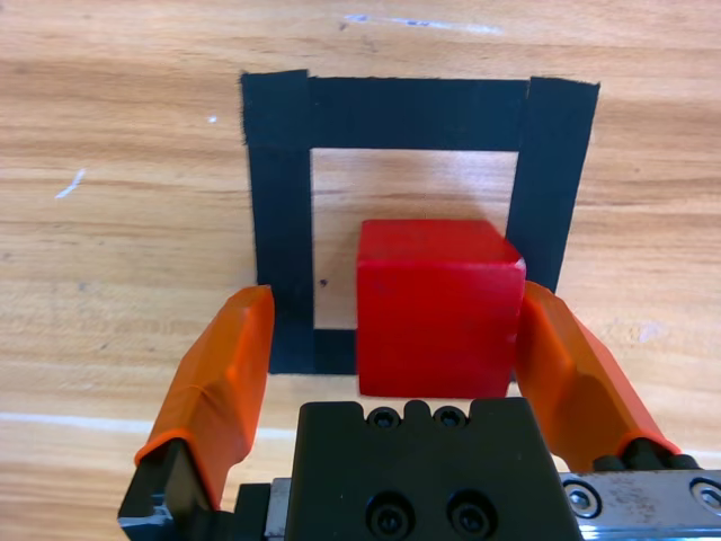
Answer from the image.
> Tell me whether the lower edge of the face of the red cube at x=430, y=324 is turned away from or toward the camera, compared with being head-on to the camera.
Away.
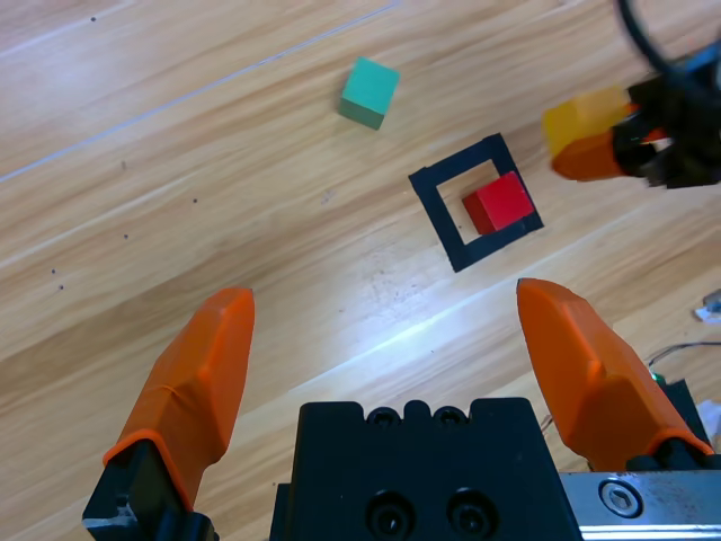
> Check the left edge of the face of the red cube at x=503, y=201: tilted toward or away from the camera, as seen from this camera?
Toward.
